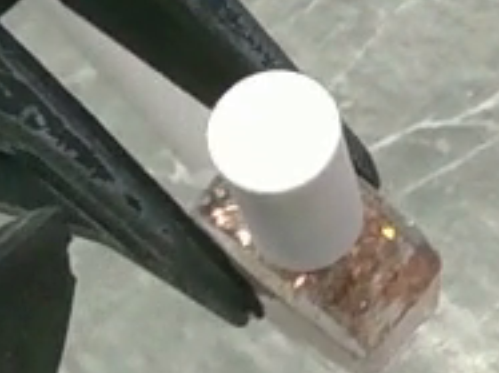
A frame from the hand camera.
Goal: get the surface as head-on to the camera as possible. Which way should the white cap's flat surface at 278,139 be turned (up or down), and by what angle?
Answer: Turn it 15° down
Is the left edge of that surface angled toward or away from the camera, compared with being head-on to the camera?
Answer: Away from the camera
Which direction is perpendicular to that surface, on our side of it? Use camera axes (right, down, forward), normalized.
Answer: (-0.25, -0.21, -0.95)
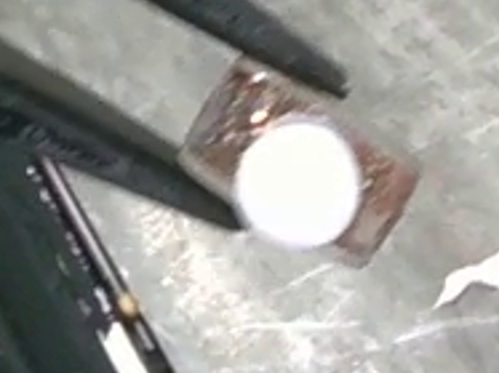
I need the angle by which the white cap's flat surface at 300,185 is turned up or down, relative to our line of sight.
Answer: 2° down
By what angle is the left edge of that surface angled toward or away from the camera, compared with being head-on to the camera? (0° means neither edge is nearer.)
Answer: 8° away from the camera
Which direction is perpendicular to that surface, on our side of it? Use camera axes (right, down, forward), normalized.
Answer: (-0.18, 0.04, -0.98)
